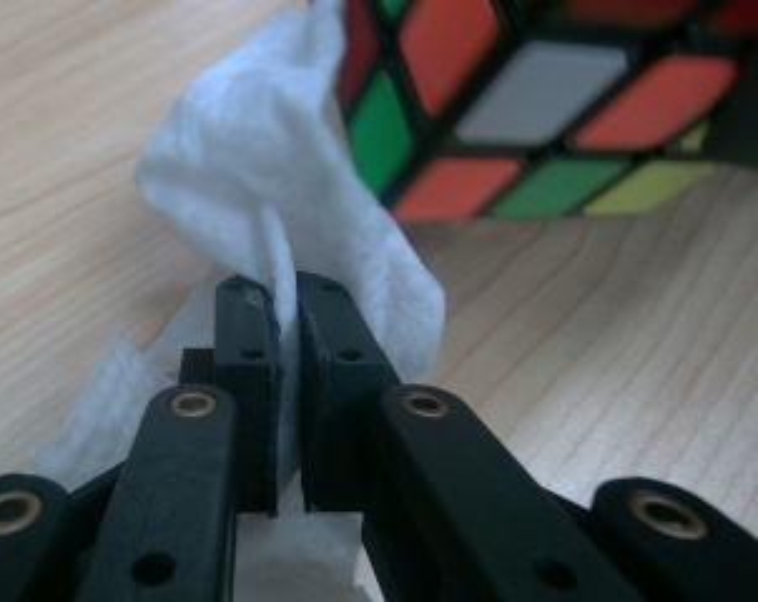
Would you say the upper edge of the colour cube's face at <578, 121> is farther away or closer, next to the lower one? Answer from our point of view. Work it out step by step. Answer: Normal (right, down, forward): (0.23, 0.91, -0.34)
Result: closer
